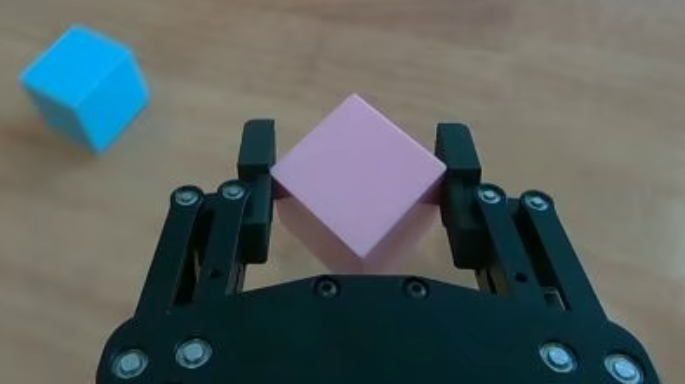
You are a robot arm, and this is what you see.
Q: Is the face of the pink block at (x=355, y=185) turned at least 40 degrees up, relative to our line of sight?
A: No.
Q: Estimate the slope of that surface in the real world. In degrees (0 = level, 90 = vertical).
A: 4 degrees.
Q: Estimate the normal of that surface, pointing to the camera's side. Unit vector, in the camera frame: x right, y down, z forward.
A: x=-0.05, y=-0.45, z=-0.89
